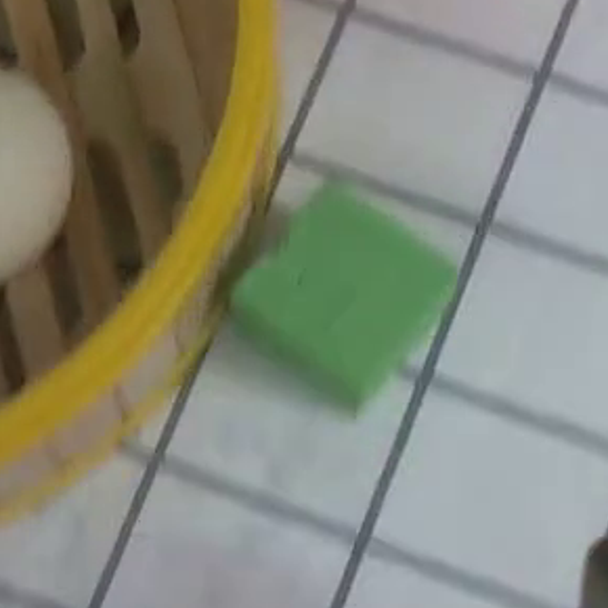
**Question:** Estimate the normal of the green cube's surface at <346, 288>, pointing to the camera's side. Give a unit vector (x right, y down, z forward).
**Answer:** x=0.06, y=-0.26, z=-0.97

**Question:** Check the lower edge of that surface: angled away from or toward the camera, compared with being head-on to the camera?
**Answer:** Toward.

